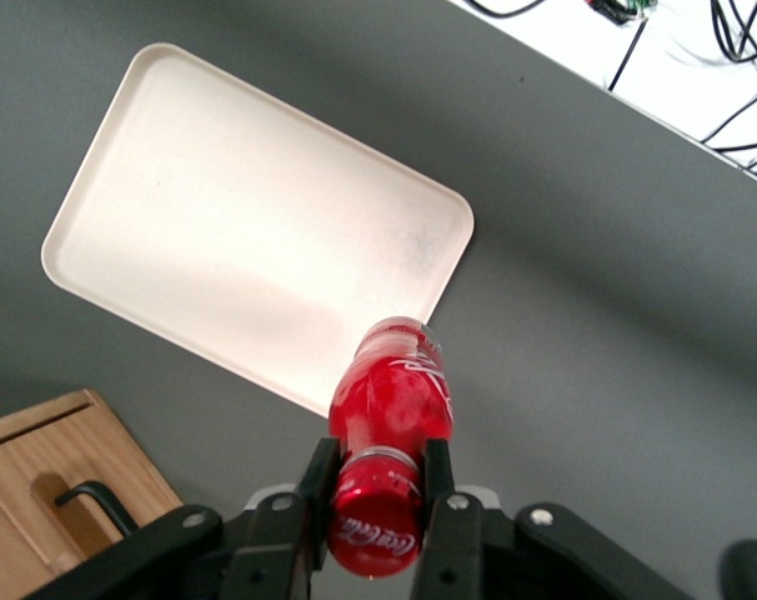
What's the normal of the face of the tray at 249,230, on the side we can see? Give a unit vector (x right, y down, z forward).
x=-0.02, y=0.05, z=-1.00

